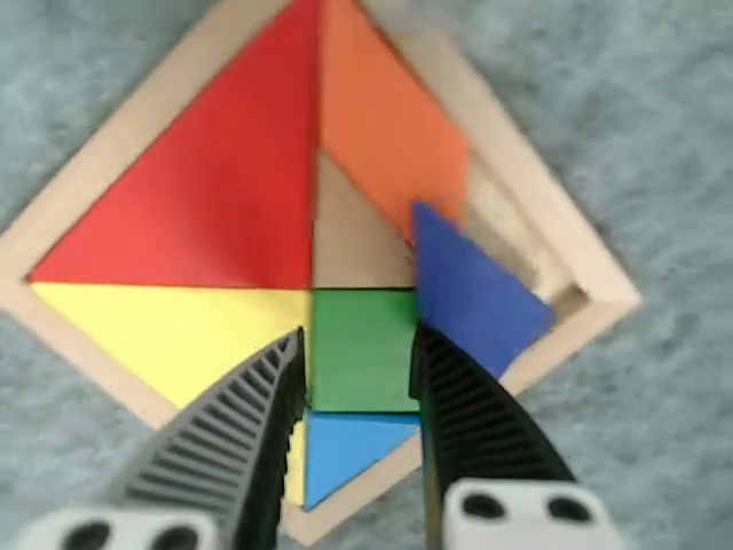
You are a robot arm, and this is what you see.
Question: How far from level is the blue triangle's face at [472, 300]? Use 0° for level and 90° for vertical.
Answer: 1°

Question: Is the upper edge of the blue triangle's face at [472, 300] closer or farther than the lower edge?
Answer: closer

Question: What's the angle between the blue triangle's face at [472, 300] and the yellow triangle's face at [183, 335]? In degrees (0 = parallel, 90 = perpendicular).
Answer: 2°

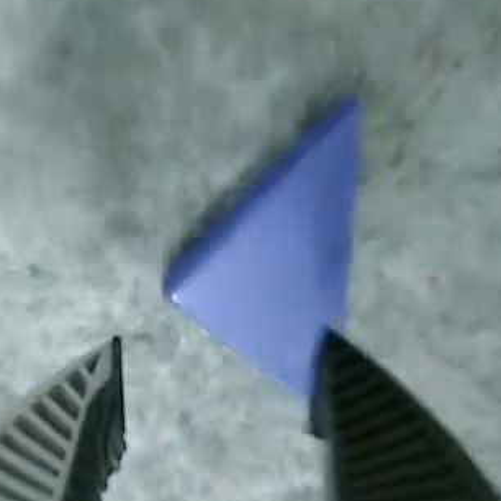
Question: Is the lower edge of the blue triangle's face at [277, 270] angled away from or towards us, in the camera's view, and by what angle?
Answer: 27° away

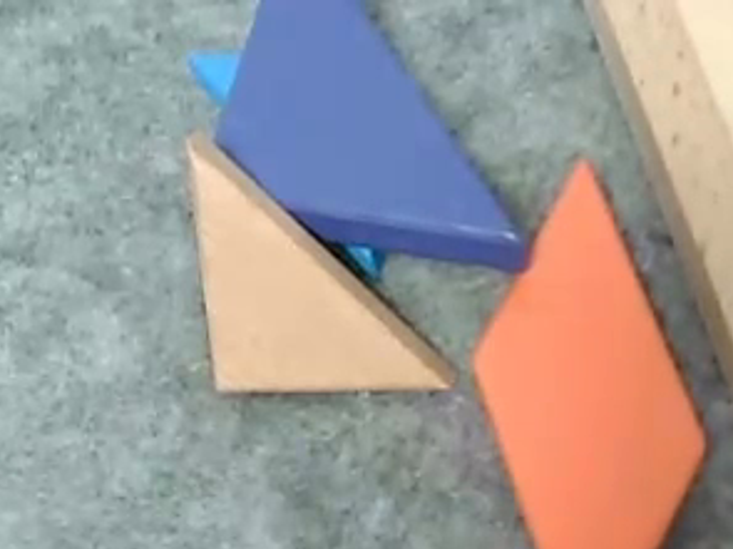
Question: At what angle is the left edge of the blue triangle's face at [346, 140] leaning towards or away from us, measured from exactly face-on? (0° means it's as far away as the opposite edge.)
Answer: 3° away

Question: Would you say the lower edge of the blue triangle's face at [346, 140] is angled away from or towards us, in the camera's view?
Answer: towards

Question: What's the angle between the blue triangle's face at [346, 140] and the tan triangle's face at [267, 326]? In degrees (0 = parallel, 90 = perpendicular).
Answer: 24°

